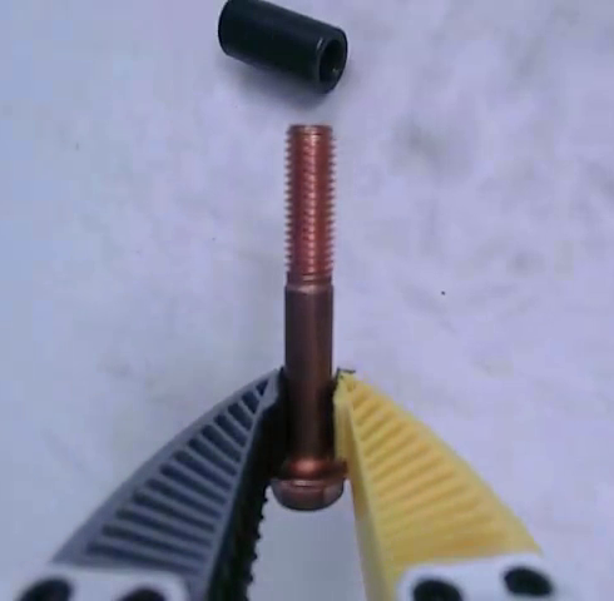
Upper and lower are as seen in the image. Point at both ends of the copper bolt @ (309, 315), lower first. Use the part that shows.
(309, 510) and (308, 125)
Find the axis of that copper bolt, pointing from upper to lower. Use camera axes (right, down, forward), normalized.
x=0.00, y=0.99, z=0.17
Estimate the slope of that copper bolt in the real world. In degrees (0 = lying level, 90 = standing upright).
7 degrees
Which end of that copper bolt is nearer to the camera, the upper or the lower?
the upper end
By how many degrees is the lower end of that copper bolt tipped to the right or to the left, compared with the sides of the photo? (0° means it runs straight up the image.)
0 degrees
